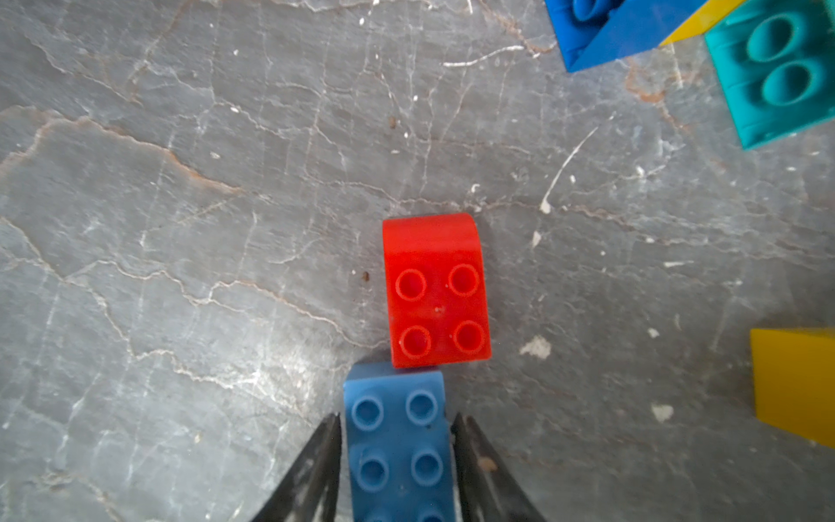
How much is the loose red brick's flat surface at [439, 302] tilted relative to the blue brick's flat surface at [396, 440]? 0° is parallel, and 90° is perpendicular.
7 degrees.
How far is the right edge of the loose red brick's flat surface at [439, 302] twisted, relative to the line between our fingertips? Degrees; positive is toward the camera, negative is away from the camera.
-2
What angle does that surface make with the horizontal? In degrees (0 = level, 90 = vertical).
2 degrees.
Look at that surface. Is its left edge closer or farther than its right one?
Closer.
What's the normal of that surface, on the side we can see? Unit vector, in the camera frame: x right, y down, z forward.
(0.08, -0.04, -1.00)
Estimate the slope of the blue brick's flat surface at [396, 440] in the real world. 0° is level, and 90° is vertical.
6 degrees.
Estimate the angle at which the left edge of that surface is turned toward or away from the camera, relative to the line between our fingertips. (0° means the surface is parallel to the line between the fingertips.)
Toward by 2 degrees.
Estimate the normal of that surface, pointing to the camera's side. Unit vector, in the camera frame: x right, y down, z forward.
(0.08, -0.15, -0.99)
